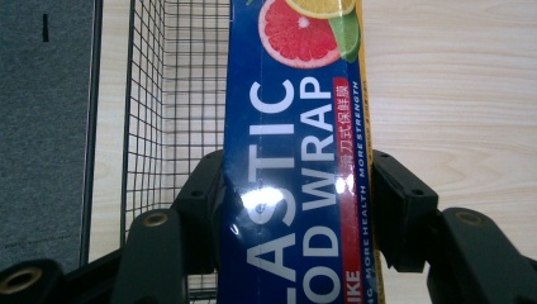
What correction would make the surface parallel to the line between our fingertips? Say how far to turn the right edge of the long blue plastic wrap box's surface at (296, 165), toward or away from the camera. Turn it away from the camera by 4 deg
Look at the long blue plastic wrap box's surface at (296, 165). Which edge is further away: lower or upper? Upper
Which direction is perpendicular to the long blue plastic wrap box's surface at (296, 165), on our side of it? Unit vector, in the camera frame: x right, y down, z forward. [-0.07, -0.22, -0.97]
